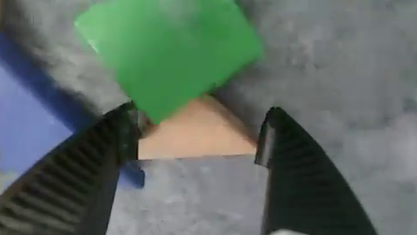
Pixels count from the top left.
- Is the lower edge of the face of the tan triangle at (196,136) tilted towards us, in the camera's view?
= No
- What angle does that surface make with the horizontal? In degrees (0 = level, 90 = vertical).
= 5°
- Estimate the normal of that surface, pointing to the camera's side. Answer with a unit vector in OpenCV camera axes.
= x=0.01, y=0.59, z=-0.81
